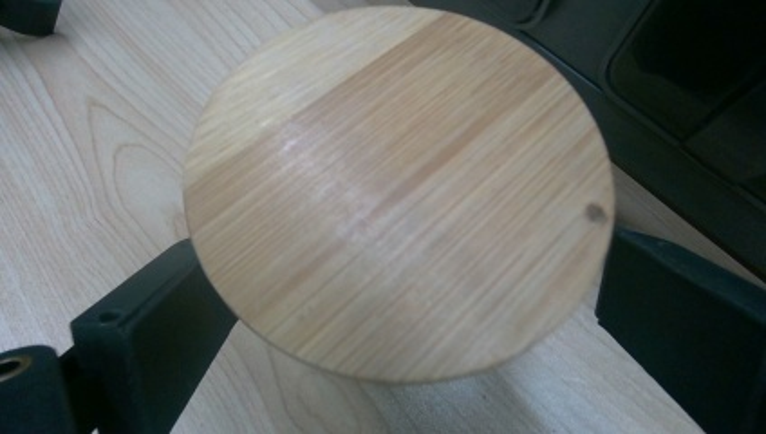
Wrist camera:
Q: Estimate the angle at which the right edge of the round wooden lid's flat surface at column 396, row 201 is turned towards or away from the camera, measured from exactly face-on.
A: Away from the camera by 2°.
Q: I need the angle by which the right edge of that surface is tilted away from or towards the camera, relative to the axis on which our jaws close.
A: Towards the camera by 1°.
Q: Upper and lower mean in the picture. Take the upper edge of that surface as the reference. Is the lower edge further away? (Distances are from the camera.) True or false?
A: False.
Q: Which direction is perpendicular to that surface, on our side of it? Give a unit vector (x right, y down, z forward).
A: x=0.00, y=-0.40, z=-0.91
